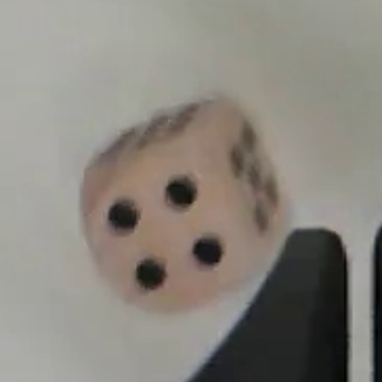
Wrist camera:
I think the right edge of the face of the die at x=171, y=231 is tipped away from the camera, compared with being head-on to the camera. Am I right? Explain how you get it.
Normal (right, down, forward): x=-0.19, y=0.36, z=-0.91
Result: No
